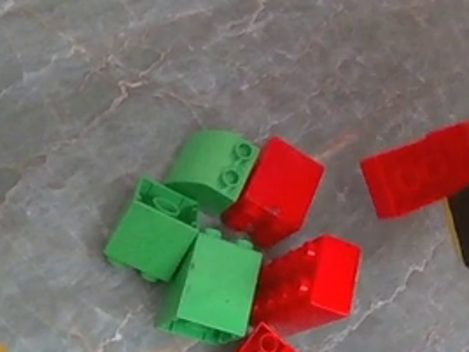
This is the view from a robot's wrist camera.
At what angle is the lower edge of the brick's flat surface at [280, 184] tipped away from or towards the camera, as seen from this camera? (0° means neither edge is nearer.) 21 degrees towards the camera.
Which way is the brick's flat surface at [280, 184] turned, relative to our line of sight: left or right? Right.
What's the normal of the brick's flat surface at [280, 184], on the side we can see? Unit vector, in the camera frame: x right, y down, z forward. [0.38, -0.33, -0.87]
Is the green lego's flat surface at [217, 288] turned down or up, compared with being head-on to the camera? Up.
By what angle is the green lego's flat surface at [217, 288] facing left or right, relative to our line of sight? 20 degrees right.
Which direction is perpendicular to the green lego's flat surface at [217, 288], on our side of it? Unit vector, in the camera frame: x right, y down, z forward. [0.36, -0.32, -0.88]
